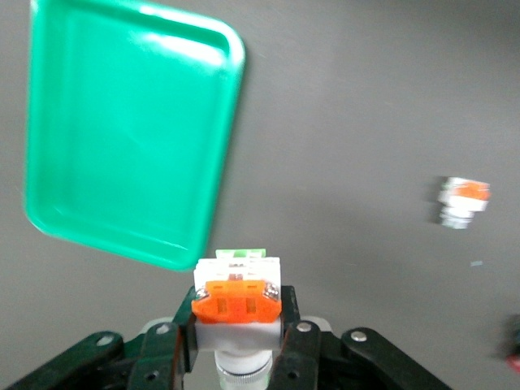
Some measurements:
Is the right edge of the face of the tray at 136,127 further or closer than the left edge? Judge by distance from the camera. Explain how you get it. Normal (right, down, forward): (-0.11, 0.24, -0.97)
Result: Closer
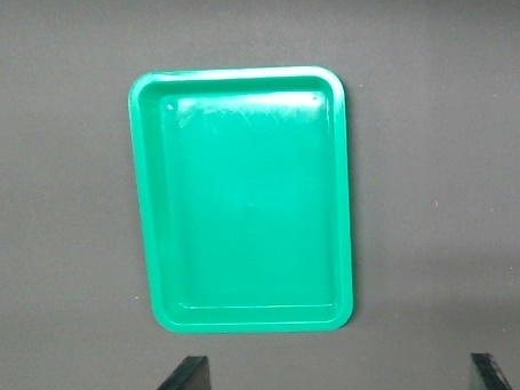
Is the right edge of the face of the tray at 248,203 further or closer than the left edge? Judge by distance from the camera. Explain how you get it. Normal (right, down, forward): (-0.26, 0.11, -0.96)
Result: Closer
